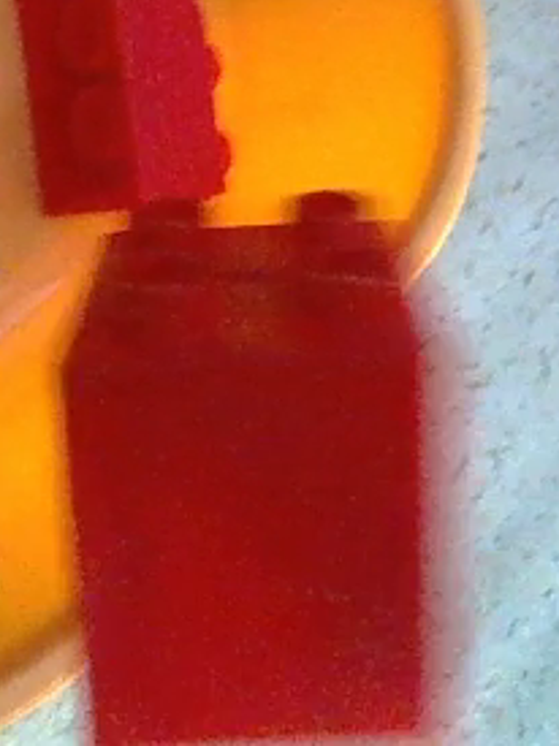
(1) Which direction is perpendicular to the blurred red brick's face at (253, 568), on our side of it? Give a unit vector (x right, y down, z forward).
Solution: [-0.01, 0.29, -0.96]
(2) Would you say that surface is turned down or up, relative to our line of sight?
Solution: down
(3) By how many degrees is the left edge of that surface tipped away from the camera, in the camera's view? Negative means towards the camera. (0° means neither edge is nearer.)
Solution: 2
